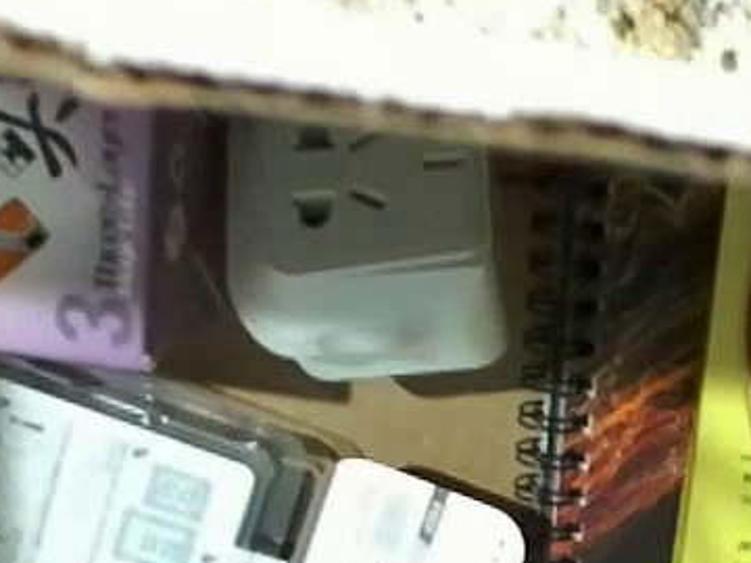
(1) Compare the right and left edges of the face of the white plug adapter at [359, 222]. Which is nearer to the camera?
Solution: The right edge
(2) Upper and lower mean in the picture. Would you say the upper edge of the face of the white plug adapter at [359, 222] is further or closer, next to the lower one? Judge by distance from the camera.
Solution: Further
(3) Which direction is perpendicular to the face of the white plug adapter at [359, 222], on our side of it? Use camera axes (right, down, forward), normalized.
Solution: [-0.20, -0.48, -0.85]
